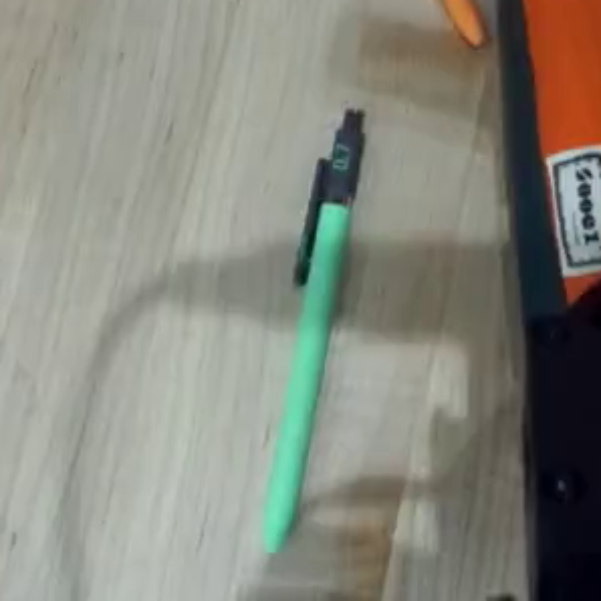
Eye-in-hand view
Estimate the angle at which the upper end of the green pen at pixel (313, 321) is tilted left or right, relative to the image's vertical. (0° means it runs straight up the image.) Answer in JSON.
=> {"direction": "right", "degrees": 9}
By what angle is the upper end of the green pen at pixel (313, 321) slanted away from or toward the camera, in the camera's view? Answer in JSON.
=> {"direction": "none", "degrees": 0}
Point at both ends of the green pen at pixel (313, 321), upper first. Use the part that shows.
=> (347, 109) and (277, 552)
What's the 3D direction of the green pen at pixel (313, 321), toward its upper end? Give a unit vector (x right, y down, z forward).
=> x=0.14, y=-0.99, z=0.02
